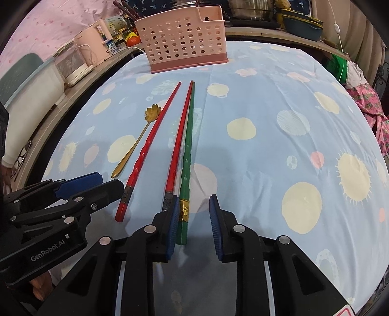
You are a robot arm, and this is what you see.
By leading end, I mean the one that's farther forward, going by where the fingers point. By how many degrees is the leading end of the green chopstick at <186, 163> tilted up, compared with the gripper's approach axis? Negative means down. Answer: 43
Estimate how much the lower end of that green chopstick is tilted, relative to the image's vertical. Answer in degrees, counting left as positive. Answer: 4
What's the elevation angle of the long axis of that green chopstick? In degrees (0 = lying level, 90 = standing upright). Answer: 1°
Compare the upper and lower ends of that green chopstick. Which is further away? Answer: Upper
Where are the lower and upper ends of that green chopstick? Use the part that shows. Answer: <181, 245> and <193, 81>
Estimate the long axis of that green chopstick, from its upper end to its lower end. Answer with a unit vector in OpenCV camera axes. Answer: (-0.03, 0.83, -0.56)
